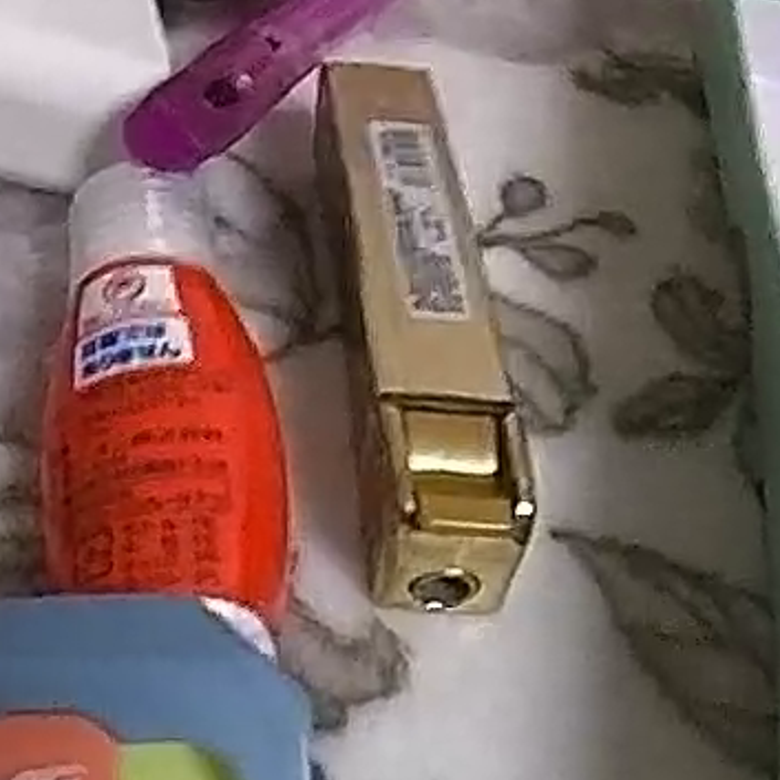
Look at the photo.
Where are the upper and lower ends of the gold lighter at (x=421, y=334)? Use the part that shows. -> (x=358, y=62) and (x=466, y=611)
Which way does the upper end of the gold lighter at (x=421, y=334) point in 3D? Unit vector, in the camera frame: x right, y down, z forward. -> (-0.10, -0.80, 0.60)
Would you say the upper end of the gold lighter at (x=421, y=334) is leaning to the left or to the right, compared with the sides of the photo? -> To the left
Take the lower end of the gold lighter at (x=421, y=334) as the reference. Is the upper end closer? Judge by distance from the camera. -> Nope
